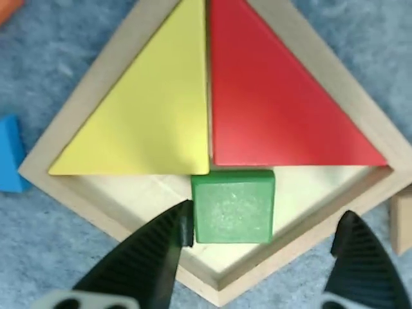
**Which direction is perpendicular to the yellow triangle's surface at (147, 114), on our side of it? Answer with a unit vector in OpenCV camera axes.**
x=-0.08, y=0.42, z=-0.91

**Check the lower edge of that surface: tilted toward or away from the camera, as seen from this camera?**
Away from the camera.

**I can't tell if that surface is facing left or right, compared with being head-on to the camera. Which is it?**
Left.

